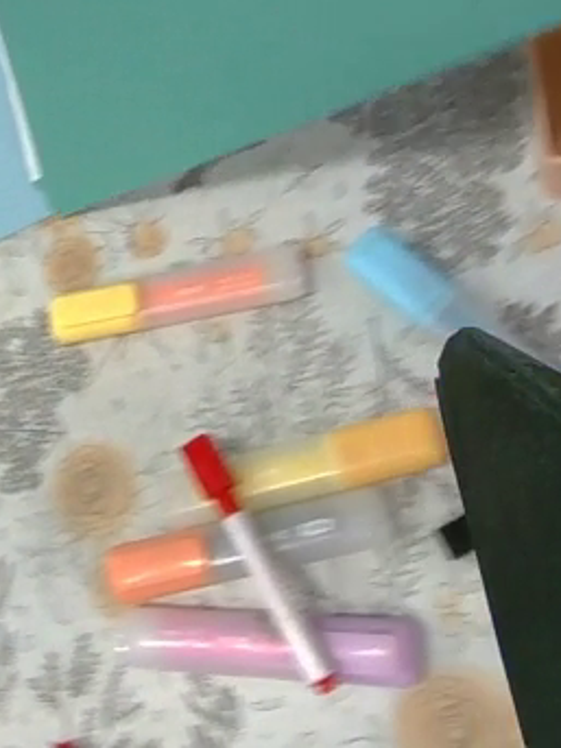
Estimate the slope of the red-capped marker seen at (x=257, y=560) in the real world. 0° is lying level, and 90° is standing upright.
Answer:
0 degrees
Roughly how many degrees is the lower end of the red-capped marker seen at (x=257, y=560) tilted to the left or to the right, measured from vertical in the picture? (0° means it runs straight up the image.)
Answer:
28 degrees right
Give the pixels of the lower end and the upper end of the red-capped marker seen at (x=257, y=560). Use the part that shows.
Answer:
(x=329, y=693) and (x=192, y=438)
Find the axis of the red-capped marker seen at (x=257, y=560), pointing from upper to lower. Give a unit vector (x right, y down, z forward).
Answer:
(0.50, 0.83, -0.25)
